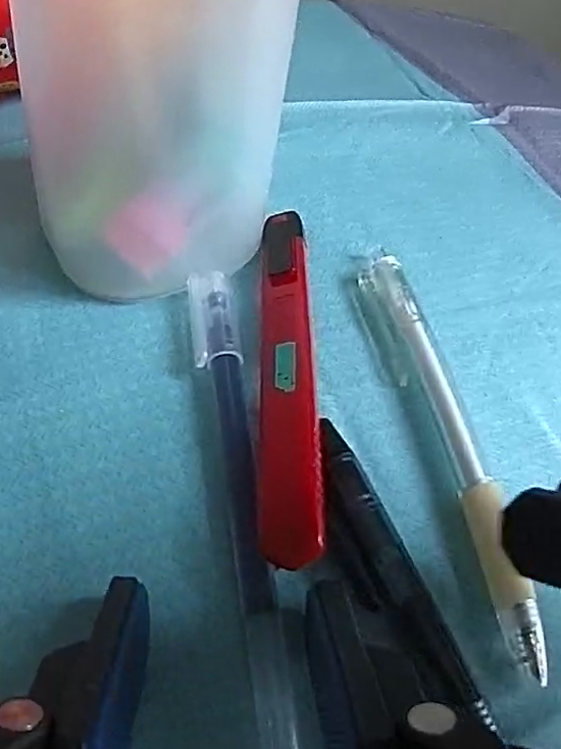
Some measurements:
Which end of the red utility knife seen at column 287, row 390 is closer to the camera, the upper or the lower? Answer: The lower end.
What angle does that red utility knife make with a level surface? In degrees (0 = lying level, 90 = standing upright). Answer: 4°.
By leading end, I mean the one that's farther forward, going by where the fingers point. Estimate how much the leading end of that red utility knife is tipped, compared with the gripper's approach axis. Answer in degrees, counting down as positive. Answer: -38
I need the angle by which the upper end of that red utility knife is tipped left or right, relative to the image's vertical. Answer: 1° left.
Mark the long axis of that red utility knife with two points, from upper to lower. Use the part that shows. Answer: column 281, row 210 and column 290, row 571
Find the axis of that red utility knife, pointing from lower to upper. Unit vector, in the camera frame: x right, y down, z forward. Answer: (-0.01, -0.73, 0.68)
